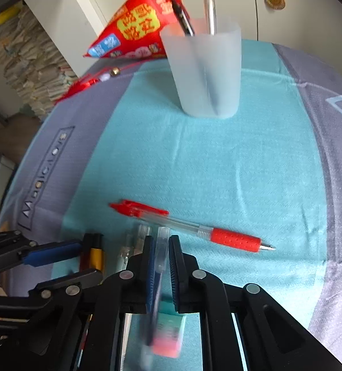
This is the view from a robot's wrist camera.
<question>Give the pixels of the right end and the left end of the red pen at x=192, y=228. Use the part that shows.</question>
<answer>x=274, y=250 and x=110, y=201</answer>
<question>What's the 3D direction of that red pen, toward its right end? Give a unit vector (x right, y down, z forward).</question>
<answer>x=0.90, y=0.21, z=-0.38</answer>
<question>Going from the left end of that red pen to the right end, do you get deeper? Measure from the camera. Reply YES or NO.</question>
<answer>NO</answer>
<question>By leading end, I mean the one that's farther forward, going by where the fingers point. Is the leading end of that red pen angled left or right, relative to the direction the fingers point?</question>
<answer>left</answer>
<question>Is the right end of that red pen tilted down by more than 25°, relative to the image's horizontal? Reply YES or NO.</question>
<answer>NO</answer>
